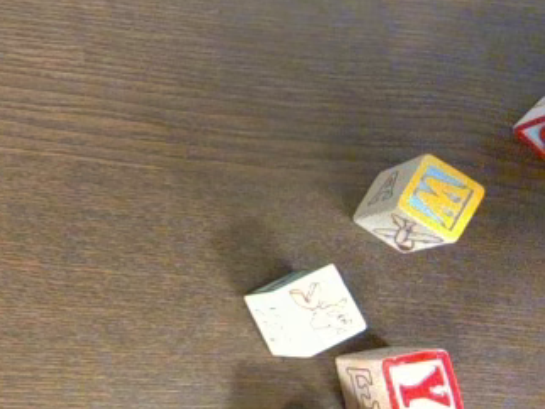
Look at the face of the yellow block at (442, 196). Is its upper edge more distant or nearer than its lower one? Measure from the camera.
More distant
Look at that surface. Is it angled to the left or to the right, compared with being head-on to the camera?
To the right
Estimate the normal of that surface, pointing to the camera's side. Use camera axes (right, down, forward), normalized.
[0.42, -0.23, -0.88]
